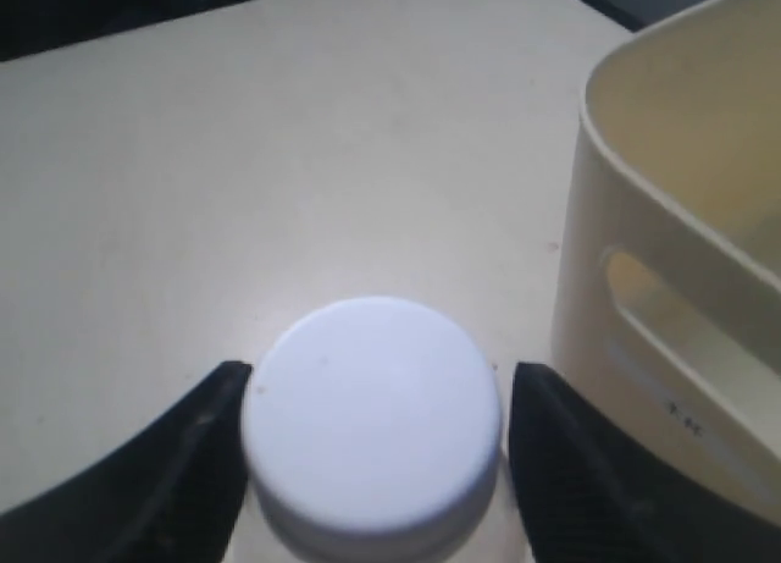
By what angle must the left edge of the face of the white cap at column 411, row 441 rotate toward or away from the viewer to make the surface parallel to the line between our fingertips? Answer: turn it toward the viewer by 8°
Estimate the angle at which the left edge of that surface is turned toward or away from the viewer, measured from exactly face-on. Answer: away from the viewer by 5°
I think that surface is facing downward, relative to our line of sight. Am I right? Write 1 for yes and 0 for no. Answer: 0
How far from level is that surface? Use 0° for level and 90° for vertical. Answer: 6°
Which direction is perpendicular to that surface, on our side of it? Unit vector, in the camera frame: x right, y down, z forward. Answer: [-0.11, -0.57, -0.82]
